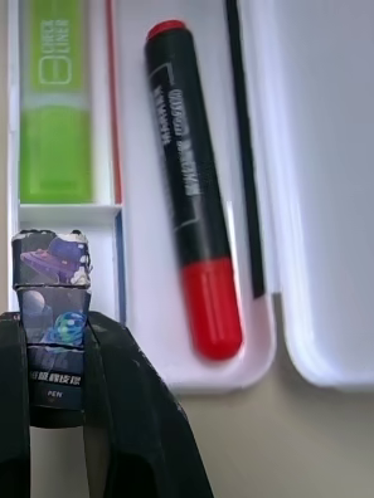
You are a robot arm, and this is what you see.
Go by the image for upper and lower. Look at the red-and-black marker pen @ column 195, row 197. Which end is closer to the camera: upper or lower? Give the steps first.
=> Ends: upper column 166, row 21; lower column 221, row 360
Axis, lower to upper (right, down, forward): [-0.15, -0.96, 0.22]
Result: Lower.
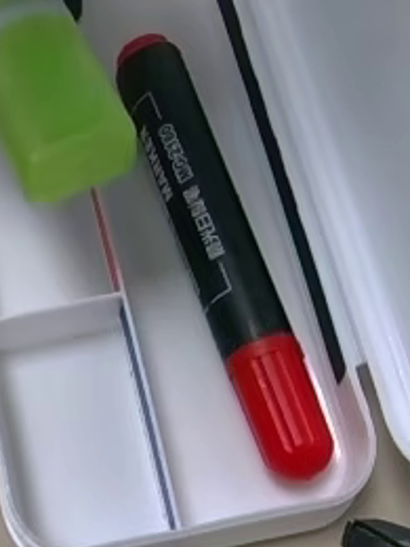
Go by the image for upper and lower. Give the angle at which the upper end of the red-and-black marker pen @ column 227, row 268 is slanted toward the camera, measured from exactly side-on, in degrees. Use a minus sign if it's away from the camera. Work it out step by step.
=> Ends: upper column 134, row 40; lower column 311, row 478
Axis, lower to upper (right, down, forward): [-0.35, -0.83, 0.43]
Result: -27
